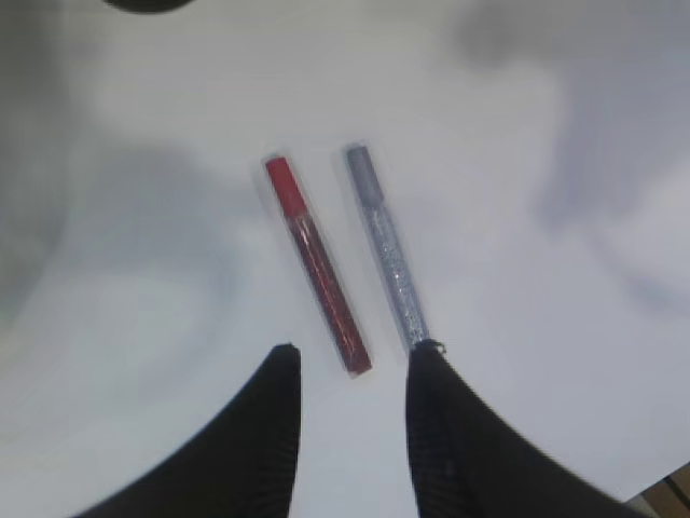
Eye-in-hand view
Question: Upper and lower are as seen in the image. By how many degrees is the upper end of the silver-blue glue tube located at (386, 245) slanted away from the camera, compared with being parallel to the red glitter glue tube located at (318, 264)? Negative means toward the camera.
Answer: -1

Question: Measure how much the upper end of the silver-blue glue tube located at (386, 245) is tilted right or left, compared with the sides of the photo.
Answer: Left by 18 degrees.

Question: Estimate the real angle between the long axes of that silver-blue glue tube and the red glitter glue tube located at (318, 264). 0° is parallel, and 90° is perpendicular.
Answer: 4 degrees.

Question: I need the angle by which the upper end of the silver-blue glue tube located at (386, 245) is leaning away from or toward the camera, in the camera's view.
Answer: Toward the camera by 4 degrees.

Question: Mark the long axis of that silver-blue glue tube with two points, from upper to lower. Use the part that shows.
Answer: (354, 145) and (419, 347)

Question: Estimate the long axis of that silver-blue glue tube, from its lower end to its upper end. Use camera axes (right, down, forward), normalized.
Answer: (-0.31, -0.95, -0.06)

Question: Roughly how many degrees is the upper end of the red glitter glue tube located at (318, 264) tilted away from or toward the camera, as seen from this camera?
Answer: Toward the camera by 2 degrees.

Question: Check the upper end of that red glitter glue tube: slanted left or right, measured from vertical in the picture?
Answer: Left.

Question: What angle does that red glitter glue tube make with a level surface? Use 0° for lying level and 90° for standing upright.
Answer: 2 degrees.

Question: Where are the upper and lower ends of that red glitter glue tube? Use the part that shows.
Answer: (274, 157) and (362, 373)

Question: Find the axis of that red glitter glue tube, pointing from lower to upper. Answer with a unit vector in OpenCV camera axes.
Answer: (-0.38, -0.93, -0.04)

